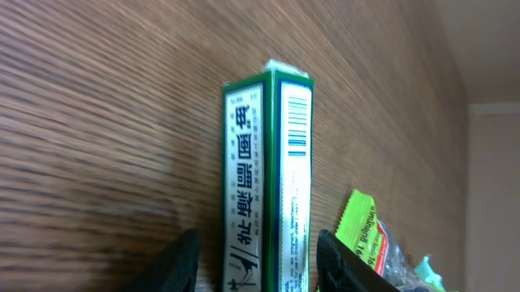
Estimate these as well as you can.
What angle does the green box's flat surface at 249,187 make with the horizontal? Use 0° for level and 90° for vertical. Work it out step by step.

Normal (right, down, forward): [-0.74, 0.00, -0.68]
Up: [0.70, -0.02, -0.71]
Result: 88°

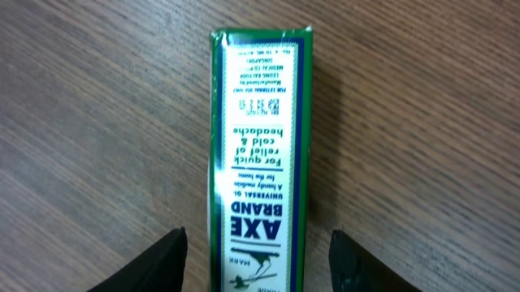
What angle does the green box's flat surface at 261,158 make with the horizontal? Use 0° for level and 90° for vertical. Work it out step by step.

Normal (right, down, forward): [-0.13, 0.07, -0.99]
Up: [-0.14, 0.06, -0.99]
Result: 1°

